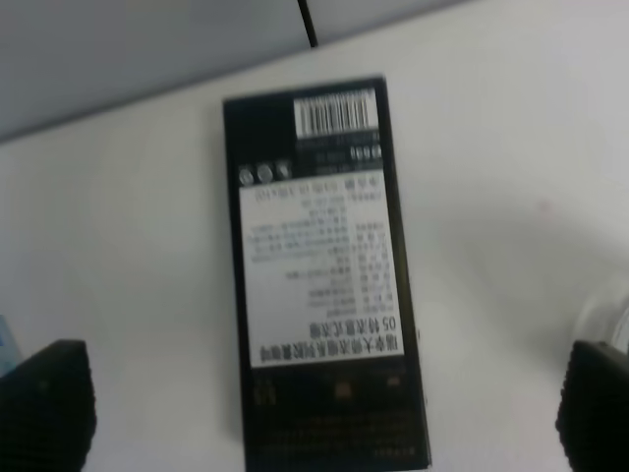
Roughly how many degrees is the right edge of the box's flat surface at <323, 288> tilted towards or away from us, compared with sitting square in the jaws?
towards us by 10°
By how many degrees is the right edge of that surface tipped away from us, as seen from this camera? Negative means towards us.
-8
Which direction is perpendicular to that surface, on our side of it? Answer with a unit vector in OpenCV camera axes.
x=-0.15, y=-0.16, z=-0.98
